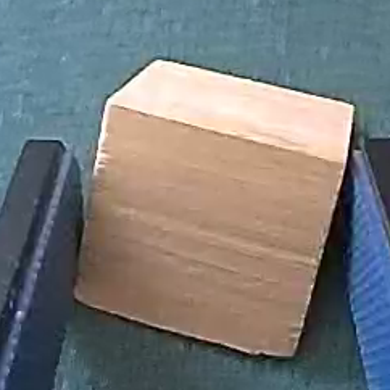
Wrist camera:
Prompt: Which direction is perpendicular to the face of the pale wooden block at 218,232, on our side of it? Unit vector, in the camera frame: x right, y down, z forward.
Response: (-0.21, 0.39, -0.90)

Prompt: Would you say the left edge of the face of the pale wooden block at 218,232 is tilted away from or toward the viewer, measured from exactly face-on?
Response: away from the viewer

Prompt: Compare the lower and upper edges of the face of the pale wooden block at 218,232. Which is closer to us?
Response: the upper edge

